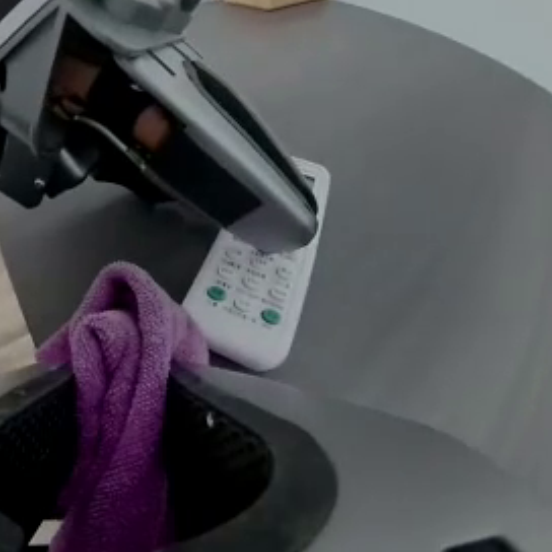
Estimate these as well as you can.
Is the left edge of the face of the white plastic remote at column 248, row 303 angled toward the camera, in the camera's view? yes
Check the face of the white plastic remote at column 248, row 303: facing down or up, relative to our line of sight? up
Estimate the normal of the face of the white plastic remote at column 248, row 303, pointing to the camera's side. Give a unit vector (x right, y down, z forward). x=0.25, y=-0.46, z=-0.85
